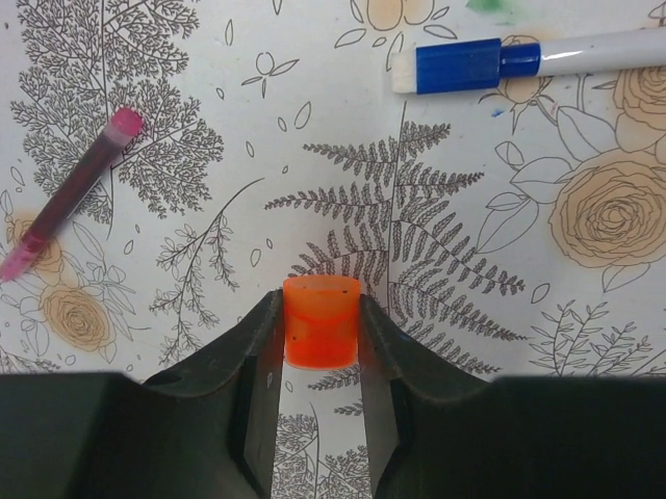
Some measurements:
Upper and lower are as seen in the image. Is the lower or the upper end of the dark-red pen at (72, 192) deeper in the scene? The lower end.
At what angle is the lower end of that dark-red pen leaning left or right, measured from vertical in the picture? Left by 38°.
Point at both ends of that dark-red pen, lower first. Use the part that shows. (2, 281) and (135, 112)
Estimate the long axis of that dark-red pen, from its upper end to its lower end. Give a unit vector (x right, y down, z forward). [-0.74, 0.54, 0.40]
